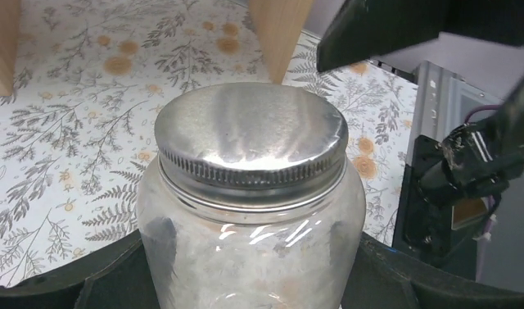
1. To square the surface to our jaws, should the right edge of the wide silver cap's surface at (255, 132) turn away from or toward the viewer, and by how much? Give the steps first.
Normal (right, down, forward): (0.04, -0.83, -0.55)
Line between the fingertips: (1.00, 0.00, 0.01)
Result: turn it toward the viewer by 2 deg
